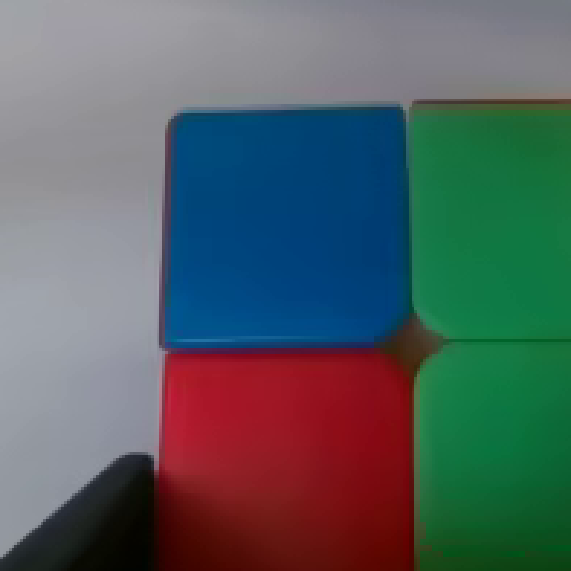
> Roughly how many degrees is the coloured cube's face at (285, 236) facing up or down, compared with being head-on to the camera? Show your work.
Normal (right, down, forward): (-0.16, -0.14, -0.98)
Result: 11 deg up
